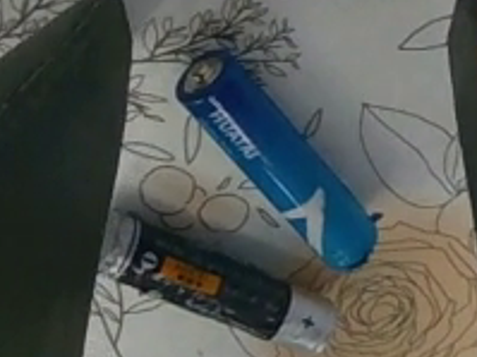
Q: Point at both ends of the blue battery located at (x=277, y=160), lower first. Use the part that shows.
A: (x=365, y=262) and (x=192, y=62)
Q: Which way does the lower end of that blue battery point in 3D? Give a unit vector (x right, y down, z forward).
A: [0.62, 0.68, 0.39]
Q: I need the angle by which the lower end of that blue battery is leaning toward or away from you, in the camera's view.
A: Away from me by 24 degrees.
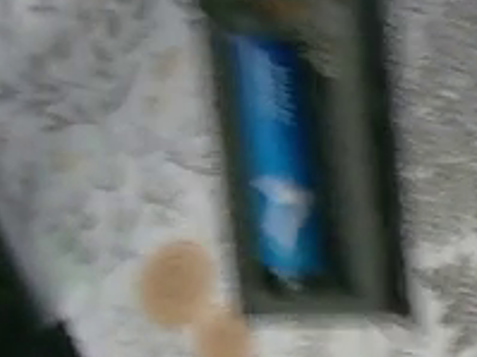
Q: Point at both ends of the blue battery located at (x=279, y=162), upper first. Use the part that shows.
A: (x=260, y=32) and (x=297, y=286)
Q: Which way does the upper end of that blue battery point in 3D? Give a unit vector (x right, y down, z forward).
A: [-0.12, -0.99, -0.03]
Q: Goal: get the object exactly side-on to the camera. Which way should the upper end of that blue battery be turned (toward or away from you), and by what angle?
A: Turn it away from me by 1 degree.
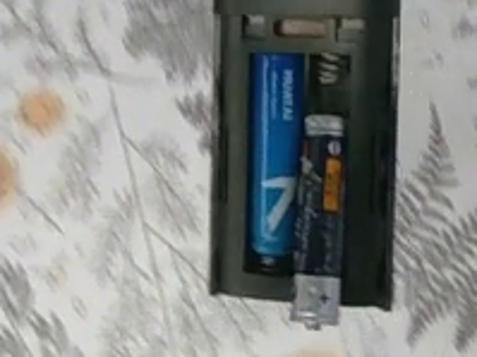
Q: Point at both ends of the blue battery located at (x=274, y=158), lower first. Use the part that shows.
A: (x=268, y=265) and (x=279, y=53)
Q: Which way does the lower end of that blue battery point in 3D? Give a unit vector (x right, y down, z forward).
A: [-0.05, 0.99, 0.16]
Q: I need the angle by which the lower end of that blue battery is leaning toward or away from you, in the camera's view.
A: Away from me by 8 degrees.
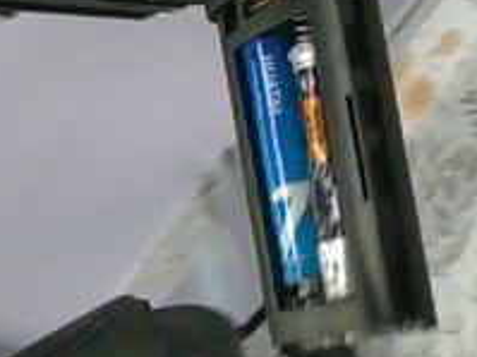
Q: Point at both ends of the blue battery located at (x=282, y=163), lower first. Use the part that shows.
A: (x=304, y=295) and (x=261, y=30)
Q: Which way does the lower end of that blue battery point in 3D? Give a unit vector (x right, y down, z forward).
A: [0.15, 0.97, -0.17]
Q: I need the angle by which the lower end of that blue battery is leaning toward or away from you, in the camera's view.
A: Toward me by 10 degrees.
